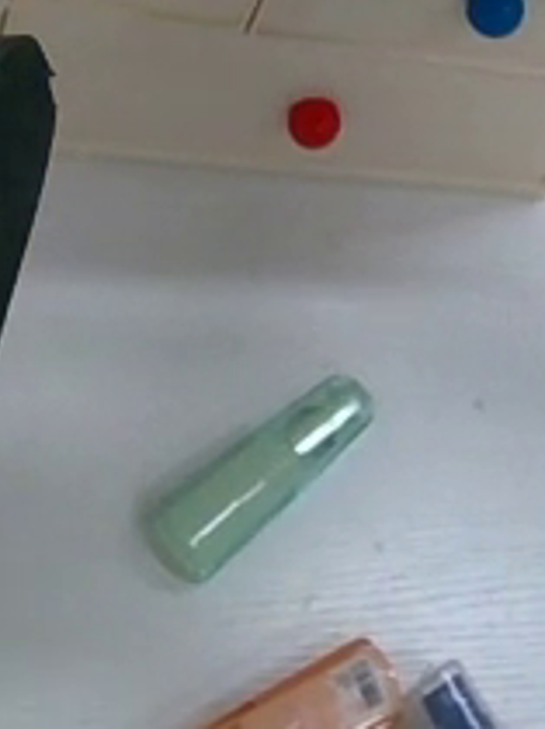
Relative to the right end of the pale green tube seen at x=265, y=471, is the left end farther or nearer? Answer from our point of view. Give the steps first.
Ends: left x=161, y=558; right x=364, y=388
Axis, right to left (right, down, forward): (-0.71, 0.51, -0.49)
Result: nearer
